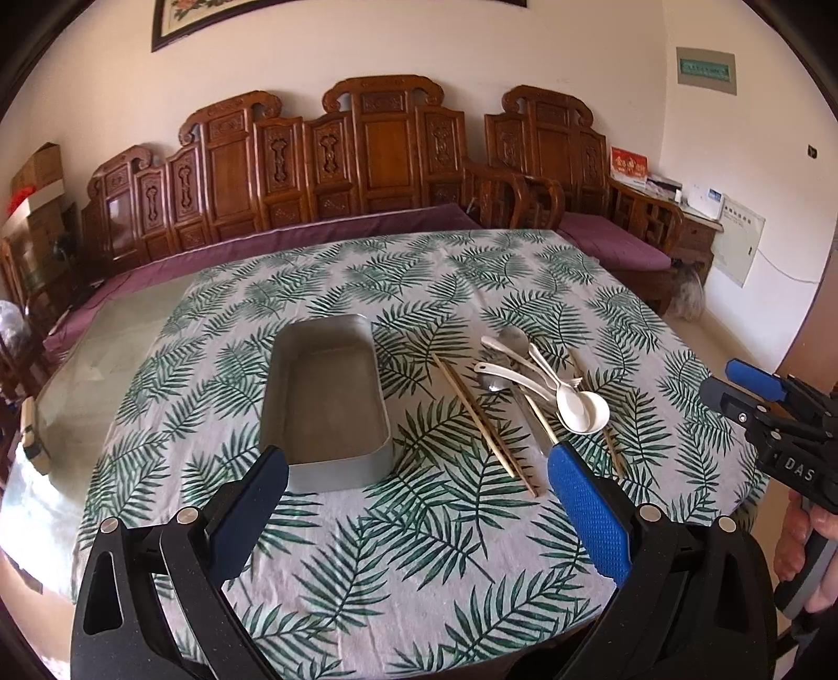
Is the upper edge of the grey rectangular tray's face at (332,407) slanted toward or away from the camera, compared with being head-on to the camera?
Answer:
away
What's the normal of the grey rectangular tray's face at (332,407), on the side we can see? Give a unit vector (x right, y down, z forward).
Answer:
x=-0.01, y=-0.76, z=-0.65
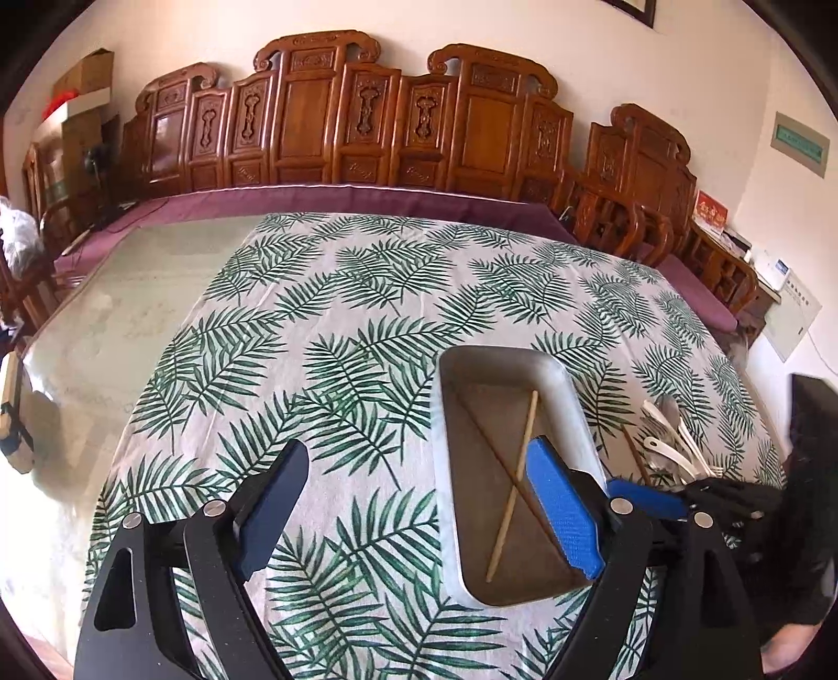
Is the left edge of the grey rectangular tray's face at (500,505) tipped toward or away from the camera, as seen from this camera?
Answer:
toward
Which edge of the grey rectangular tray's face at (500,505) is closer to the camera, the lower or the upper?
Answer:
lower
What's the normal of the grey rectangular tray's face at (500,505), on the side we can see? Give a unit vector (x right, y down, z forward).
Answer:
x=0.11, y=-0.71, z=-0.69
